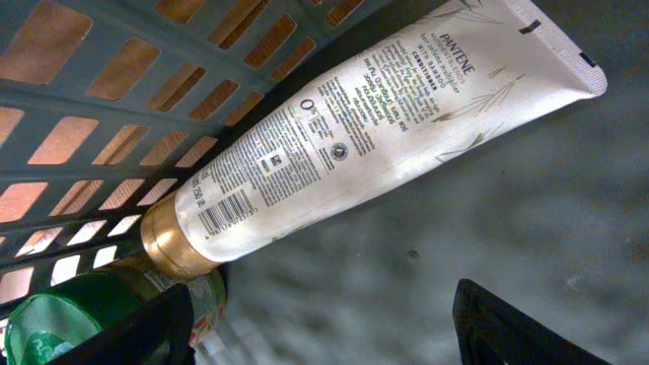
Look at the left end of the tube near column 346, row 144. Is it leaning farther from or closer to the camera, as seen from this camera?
farther
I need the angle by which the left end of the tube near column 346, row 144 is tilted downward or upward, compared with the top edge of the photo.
29 deg down
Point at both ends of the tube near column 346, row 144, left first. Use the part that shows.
column 148, row 252 and column 578, row 18
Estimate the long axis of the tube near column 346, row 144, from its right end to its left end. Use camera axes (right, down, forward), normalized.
(-0.86, 0.45, 0.26)
